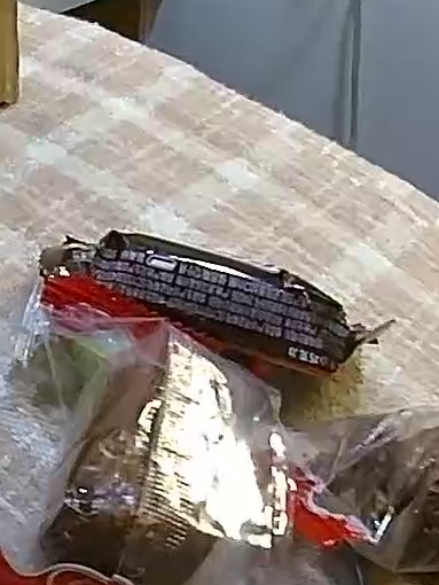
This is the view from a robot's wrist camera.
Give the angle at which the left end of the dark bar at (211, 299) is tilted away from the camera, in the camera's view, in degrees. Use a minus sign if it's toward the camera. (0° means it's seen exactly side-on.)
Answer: -5
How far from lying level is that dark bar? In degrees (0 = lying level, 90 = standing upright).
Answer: 4°
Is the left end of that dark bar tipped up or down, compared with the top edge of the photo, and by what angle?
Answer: 19° up
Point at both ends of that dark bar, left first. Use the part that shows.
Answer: (43, 248) and (375, 361)
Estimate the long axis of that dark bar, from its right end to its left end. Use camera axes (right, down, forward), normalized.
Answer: x=-0.95, y=-0.31, z=-0.10
